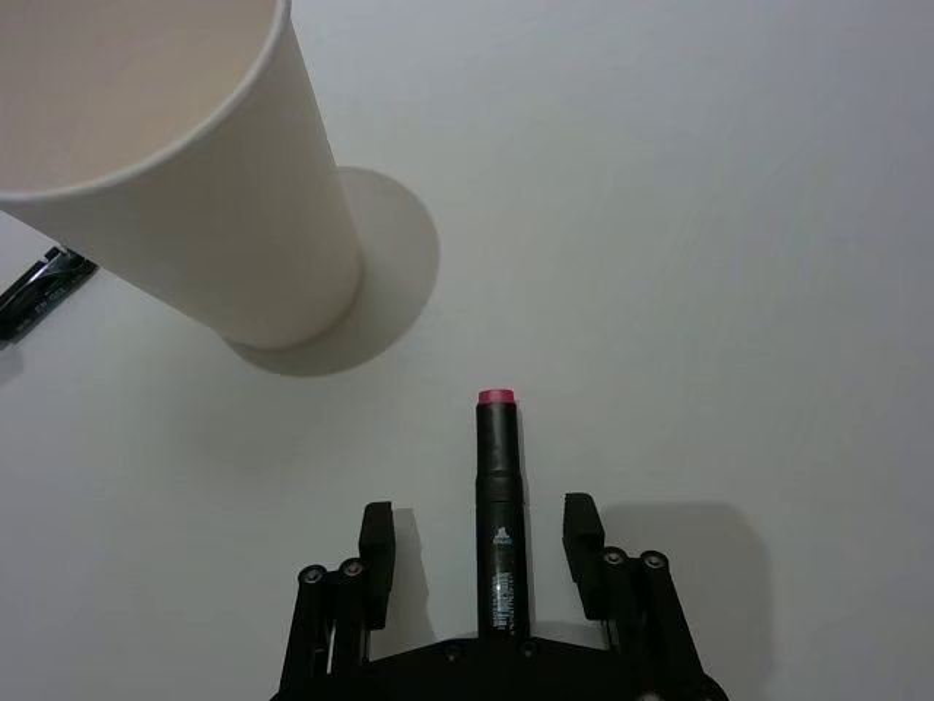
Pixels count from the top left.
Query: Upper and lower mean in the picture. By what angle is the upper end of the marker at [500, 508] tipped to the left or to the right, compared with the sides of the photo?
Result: left by 2 degrees
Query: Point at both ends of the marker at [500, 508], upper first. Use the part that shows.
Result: [496, 390] and [505, 639]
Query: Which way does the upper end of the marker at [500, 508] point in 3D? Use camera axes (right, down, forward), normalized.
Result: x=-0.02, y=-0.94, z=0.35
